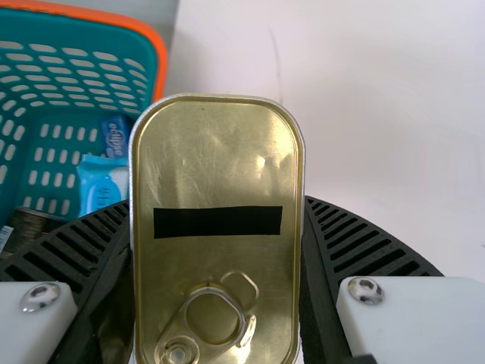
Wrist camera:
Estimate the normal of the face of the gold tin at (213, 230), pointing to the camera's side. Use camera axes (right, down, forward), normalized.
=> [0.14, 0.01, -0.99]
